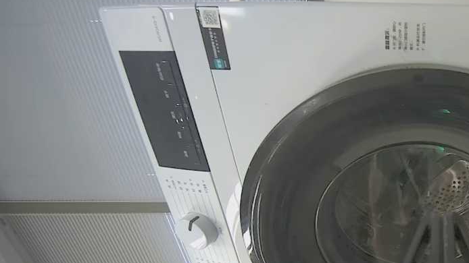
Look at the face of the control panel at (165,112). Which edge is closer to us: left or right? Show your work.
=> Normal (right, down, forward): (-0.52, 0.35, -0.78)
Result: The right edge
